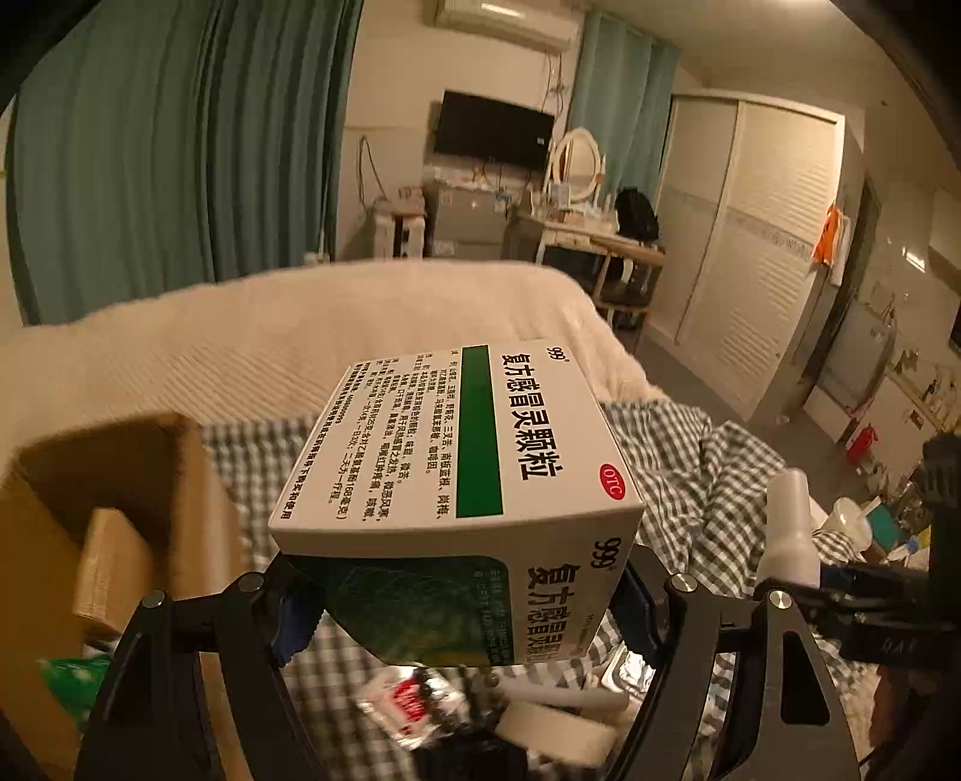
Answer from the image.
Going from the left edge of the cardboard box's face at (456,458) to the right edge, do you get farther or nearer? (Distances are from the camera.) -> nearer
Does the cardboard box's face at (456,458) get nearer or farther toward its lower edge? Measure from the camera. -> nearer
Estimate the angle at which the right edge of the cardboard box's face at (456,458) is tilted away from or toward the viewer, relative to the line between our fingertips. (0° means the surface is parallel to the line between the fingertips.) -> toward by 7°
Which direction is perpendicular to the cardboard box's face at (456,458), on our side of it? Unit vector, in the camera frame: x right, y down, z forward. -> (-0.08, -0.83, -0.55)
